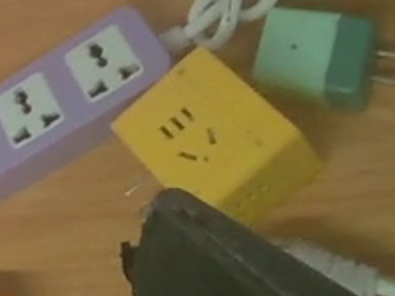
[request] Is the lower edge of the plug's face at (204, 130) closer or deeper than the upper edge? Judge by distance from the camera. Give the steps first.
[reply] Normal (right, down, forward): [-0.24, -0.26, -0.93]
Result: closer
